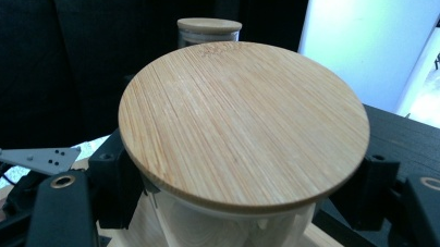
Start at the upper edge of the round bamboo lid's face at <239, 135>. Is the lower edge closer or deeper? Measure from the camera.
Closer.
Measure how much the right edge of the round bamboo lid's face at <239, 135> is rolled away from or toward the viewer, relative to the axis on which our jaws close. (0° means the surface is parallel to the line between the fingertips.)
0°.
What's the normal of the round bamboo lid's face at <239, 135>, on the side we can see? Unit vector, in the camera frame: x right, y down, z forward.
(0.04, -0.71, -0.70)
